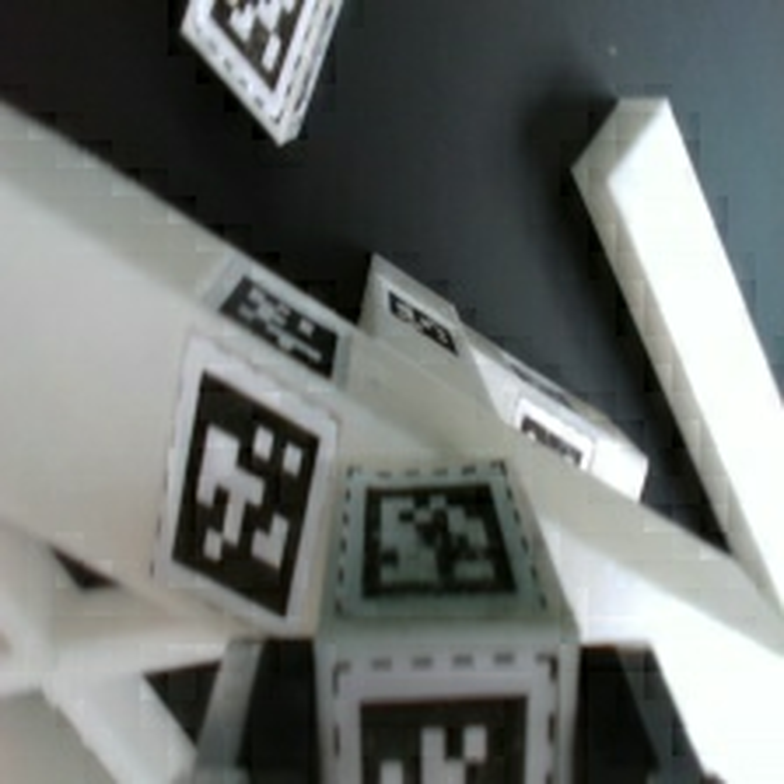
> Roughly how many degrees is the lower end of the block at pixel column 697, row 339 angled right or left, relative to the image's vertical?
18° right.
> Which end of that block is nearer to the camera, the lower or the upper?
Upper.
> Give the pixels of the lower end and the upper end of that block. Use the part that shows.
column 781, row 598 and column 619, row 105
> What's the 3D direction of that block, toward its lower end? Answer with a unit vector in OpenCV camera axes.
[0.60, 0.74, 0.29]
